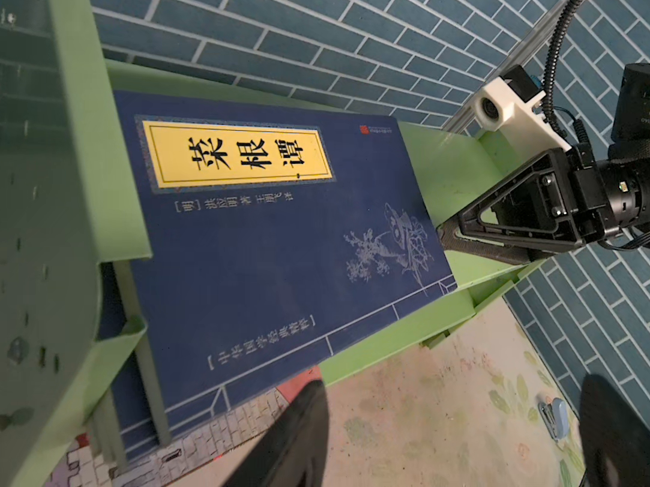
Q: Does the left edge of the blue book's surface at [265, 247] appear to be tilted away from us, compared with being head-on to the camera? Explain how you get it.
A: Normal (right, down, forward): x=0.54, y=-0.34, z=-0.77
Result: no
